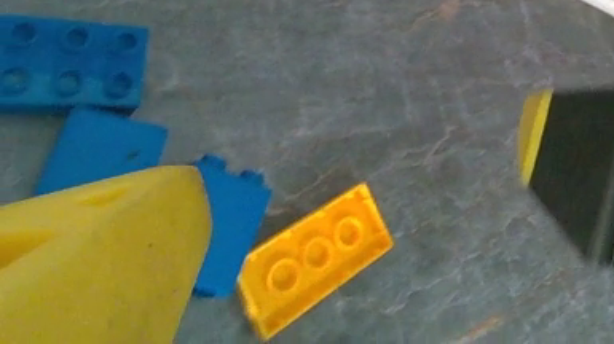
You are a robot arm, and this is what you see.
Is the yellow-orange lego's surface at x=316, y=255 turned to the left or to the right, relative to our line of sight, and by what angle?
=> right by 25 degrees
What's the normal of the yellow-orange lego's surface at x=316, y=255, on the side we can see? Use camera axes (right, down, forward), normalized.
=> [0.41, -0.11, -0.90]
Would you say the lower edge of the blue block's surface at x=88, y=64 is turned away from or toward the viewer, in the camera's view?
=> toward
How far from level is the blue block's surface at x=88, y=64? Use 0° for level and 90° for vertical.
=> 3 degrees
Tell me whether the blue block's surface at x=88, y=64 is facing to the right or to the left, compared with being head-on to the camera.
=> right
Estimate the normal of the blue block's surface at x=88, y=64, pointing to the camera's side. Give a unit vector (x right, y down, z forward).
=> [0.41, -0.09, -0.91]
